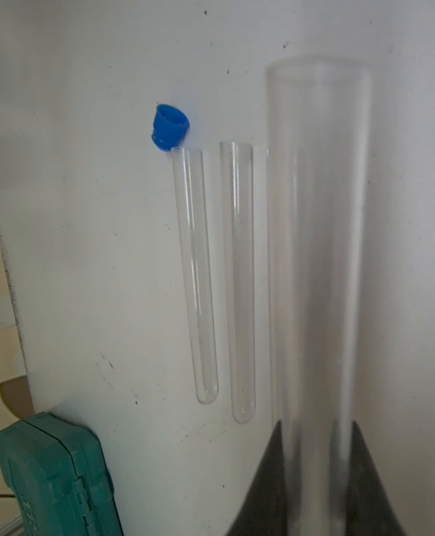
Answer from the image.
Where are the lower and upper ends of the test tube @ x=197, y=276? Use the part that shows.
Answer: x=207, y=403 and x=187, y=147
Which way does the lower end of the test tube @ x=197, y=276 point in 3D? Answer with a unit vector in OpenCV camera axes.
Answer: x=0.06, y=0.97, z=0.22
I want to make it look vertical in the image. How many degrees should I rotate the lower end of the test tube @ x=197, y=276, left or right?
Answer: Turn it 5 degrees left
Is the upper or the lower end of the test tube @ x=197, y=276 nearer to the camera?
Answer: The upper end
